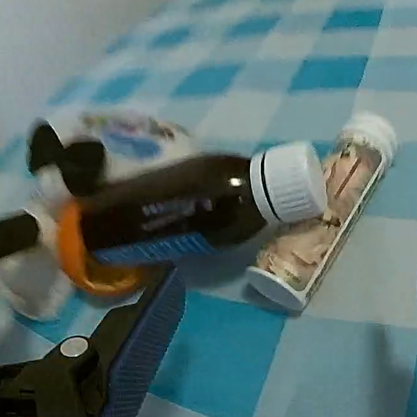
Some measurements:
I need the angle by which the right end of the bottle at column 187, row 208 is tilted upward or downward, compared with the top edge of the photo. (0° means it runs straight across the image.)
15° up
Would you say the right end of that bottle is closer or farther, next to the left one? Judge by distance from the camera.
closer
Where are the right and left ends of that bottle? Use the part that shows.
column 322, row 172 and column 54, row 243
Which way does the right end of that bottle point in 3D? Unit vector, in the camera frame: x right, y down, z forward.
[0.89, -0.23, -0.39]
